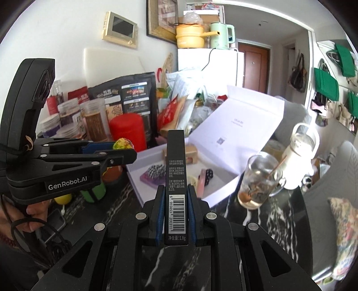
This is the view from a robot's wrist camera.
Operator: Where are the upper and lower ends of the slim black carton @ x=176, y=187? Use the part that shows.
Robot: x=176, y=130 and x=175, y=245
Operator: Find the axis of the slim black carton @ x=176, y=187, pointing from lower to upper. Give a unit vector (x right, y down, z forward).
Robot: [0.00, -0.75, 0.66]
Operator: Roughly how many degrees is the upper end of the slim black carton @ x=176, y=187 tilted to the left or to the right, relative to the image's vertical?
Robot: Right by 1 degree.
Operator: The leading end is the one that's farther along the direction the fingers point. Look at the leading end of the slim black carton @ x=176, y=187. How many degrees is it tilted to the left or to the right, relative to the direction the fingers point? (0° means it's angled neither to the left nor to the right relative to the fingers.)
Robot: Right by 1 degree.
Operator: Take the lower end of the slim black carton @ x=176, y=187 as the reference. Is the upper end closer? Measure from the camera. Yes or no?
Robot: No.
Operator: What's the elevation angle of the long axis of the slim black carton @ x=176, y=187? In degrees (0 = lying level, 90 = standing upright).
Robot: 16 degrees.
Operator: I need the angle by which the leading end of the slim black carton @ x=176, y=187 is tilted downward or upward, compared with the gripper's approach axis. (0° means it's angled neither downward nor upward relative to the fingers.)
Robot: Up by 37 degrees.
